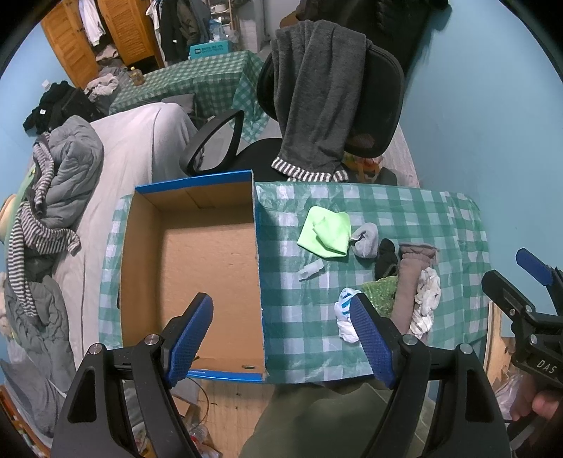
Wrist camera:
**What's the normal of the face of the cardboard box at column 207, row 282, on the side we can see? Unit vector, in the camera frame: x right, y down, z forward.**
x=0.00, y=-0.34, z=-0.94

